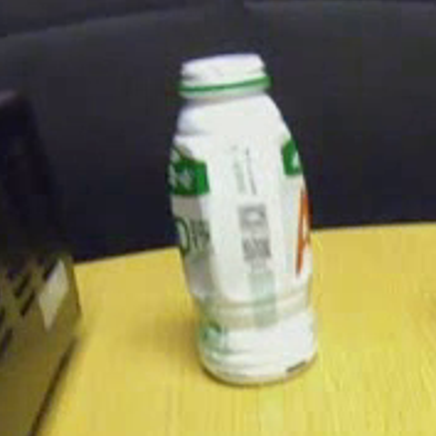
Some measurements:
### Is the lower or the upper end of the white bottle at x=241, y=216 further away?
the lower end

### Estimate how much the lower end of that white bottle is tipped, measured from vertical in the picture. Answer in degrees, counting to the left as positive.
-6

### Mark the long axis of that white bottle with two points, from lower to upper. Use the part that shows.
x=262, y=384 and x=225, y=54

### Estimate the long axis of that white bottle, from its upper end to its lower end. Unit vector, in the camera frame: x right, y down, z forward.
[0.13, 0.96, 0.26]

